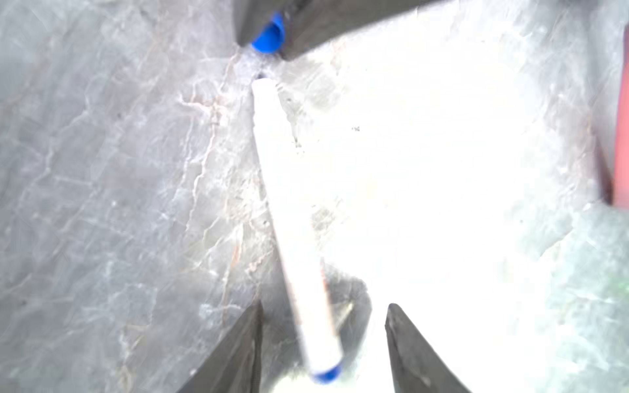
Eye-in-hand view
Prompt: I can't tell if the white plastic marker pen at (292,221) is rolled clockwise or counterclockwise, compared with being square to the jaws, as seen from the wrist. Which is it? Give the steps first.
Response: Ends: upper (262,78); lower (326,383)
Axis, lower to upper (right, down, forward): (-0.23, -0.97, 0.06)
Fingers: (0.00, -0.46, 0.89)
Result: counterclockwise

